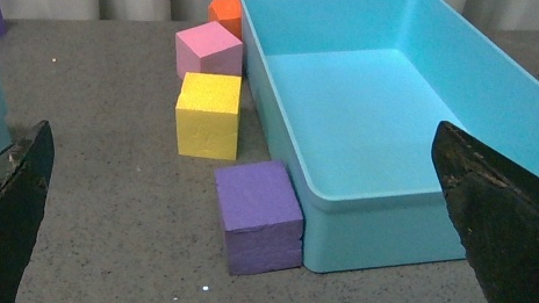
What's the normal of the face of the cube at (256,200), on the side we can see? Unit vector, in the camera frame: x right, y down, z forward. [0.05, -0.69, -0.72]
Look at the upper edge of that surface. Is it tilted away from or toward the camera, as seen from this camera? Away
